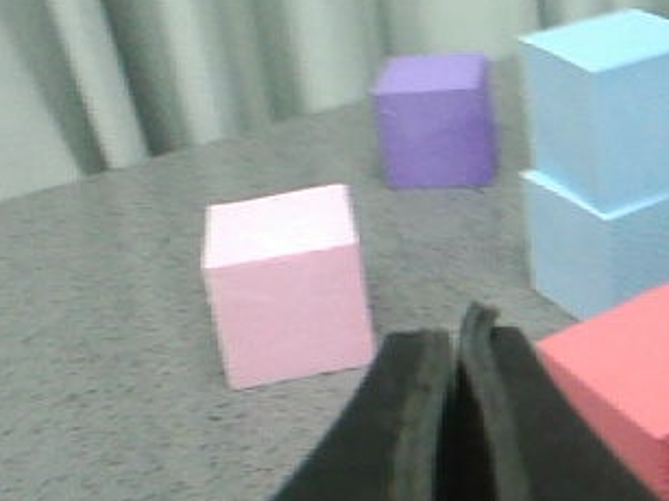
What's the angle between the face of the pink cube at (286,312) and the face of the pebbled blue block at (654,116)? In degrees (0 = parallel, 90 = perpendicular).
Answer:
19°
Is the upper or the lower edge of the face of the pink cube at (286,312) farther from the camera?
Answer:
Lower
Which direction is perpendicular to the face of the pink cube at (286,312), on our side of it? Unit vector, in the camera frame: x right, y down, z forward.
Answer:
x=0.03, y=0.47, z=-0.88
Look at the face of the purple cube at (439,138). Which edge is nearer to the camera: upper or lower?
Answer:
Upper
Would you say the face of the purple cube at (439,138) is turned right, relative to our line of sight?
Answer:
No
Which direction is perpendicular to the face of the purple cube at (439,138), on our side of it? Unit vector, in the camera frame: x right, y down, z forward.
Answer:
x=-0.24, y=0.51, z=-0.83
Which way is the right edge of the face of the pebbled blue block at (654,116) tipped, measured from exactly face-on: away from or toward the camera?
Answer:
Away
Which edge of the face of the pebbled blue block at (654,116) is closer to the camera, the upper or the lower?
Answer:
Upper
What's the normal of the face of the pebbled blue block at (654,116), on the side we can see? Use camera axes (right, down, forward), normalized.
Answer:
x=0.35, y=0.39, z=-0.85
